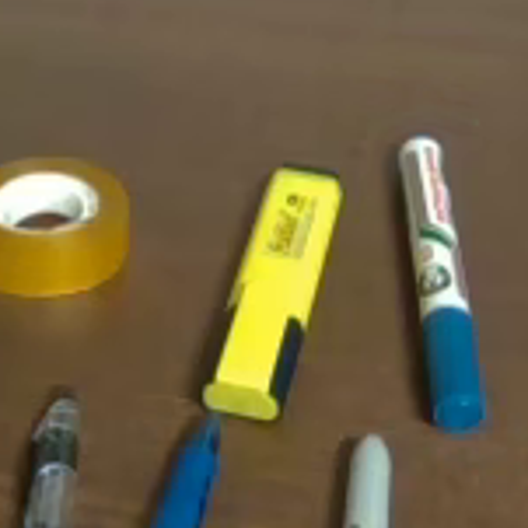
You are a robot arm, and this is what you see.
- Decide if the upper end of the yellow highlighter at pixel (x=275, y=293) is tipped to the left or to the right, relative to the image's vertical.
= Right
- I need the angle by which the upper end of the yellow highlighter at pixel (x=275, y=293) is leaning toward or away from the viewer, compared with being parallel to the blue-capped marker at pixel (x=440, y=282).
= Away by 1 deg
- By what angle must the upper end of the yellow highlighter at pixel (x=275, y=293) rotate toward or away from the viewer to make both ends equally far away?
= Turn it toward the viewer by 49 deg
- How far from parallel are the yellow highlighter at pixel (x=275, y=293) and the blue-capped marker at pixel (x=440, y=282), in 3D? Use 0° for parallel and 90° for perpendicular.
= 11 deg
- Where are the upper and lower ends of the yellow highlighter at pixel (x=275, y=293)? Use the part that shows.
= (x=311, y=170) and (x=238, y=418)
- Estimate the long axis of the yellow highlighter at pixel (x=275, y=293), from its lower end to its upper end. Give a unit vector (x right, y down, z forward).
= x=0.20, y=-0.62, z=0.76
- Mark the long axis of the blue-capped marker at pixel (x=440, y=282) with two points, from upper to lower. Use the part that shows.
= (x=417, y=137) and (x=464, y=431)
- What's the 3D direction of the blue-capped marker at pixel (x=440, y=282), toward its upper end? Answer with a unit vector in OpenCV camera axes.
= x=0.01, y=-0.67, z=0.75
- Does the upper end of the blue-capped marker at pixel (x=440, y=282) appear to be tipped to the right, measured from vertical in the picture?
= No
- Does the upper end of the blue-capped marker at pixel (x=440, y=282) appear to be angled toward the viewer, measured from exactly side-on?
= No
